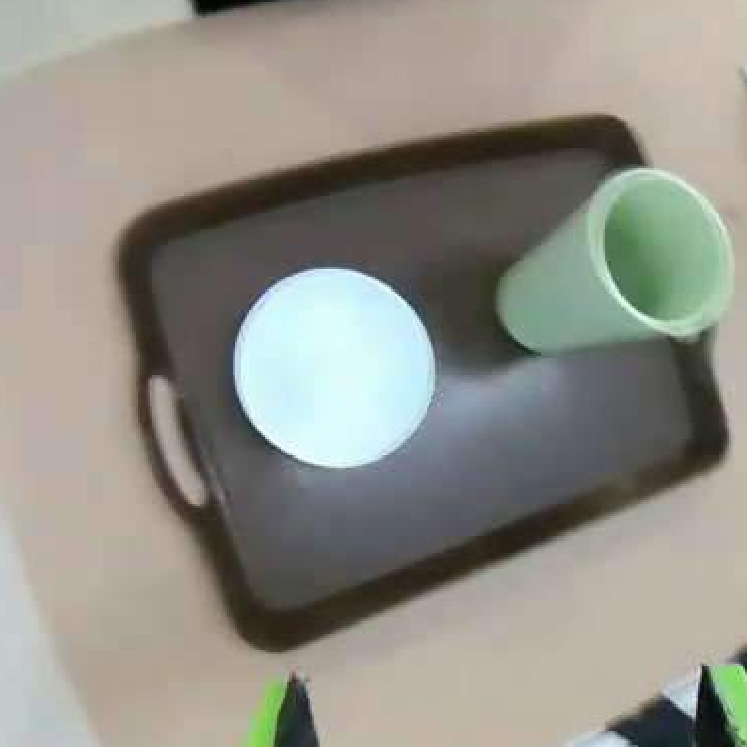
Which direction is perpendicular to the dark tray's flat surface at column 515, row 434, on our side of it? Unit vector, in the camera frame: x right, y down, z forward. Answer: x=0.19, y=-0.13, z=-0.97
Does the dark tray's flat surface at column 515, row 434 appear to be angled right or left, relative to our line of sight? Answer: right
